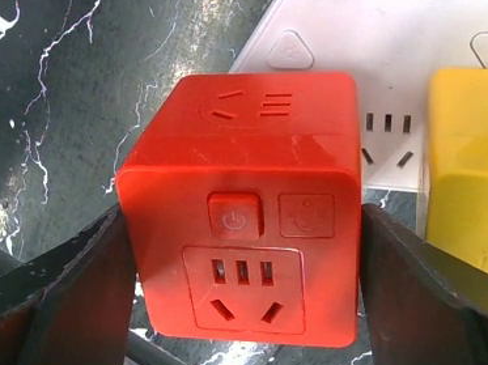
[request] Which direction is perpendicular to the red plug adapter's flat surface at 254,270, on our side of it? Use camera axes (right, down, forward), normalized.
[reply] (-0.16, 0.49, -0.86)
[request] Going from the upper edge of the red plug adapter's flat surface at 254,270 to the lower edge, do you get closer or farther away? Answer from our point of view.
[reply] farther away
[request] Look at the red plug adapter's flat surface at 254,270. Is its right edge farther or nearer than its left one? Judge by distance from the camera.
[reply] nearer
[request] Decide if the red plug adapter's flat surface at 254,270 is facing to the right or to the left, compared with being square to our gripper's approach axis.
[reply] left
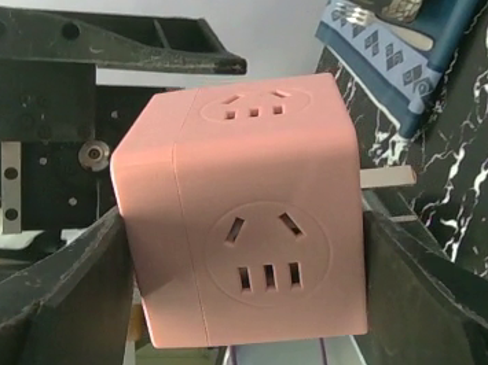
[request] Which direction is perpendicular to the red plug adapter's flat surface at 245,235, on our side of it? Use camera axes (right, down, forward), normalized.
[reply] (-0.05, 0.39, -0.92)
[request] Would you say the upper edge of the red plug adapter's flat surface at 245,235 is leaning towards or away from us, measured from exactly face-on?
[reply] towards
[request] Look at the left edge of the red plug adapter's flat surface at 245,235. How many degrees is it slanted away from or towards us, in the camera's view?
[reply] away by 3°
